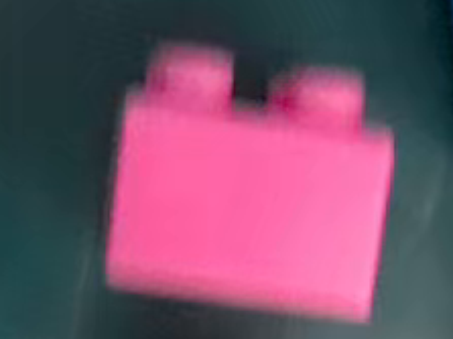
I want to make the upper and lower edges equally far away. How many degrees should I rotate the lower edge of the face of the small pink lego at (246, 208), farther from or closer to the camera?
Turn it closer to the camera by 7°
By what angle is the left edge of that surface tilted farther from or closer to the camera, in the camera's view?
Closer to the camera by 4°
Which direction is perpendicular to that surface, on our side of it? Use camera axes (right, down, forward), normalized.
(0.05, 0.09, -0.99)
